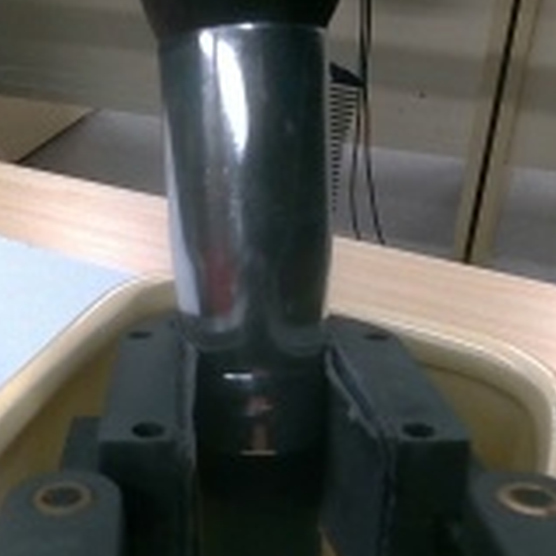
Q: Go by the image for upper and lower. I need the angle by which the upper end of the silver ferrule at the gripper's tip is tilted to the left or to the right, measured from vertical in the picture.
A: 2 deg left.
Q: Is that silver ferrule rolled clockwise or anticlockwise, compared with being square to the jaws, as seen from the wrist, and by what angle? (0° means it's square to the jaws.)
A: 3 deg anticlockwise.
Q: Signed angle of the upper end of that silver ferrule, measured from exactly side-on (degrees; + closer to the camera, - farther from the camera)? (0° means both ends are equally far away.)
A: 5
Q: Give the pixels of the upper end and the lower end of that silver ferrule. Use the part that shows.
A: 244,24 and 258,453
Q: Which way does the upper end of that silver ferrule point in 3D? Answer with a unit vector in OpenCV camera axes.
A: (-0.03, -0.99, -0.12)
